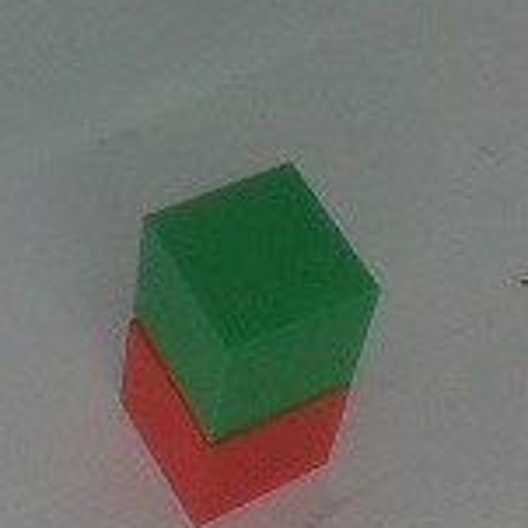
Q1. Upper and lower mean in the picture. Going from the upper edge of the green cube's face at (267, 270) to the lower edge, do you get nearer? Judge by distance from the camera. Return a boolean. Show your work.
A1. Normal (right, down, forward): (0.09, -0.59, -0.80)
Result: True

